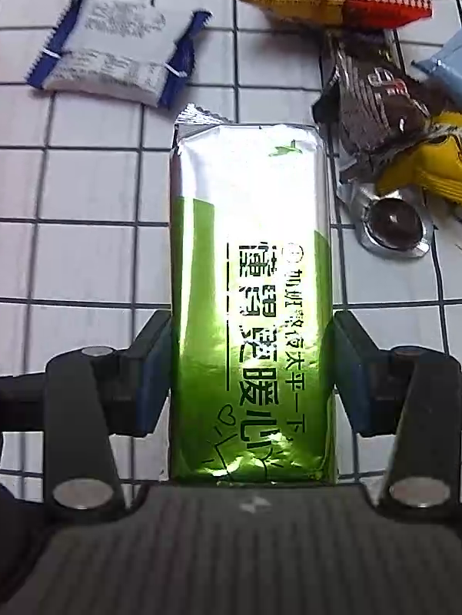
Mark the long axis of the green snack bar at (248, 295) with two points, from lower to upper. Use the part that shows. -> (252, 485) and (244, 104)
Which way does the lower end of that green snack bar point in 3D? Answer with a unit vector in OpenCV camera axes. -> x=0.01, y=0.99, z=-0.13
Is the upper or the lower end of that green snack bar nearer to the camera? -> Lower.
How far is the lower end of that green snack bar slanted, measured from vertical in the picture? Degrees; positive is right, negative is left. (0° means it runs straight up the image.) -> 1
